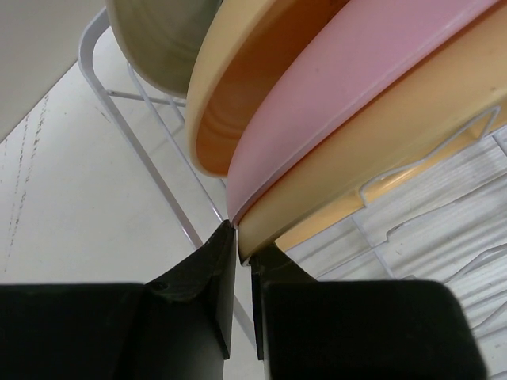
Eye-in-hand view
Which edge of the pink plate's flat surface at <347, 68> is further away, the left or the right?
left
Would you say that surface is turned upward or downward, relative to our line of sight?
up
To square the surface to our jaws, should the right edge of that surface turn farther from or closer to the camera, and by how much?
turn it 45° farther from the camera
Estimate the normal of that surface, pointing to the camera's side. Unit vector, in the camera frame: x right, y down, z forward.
[-0.71, -0.08, -0.70]
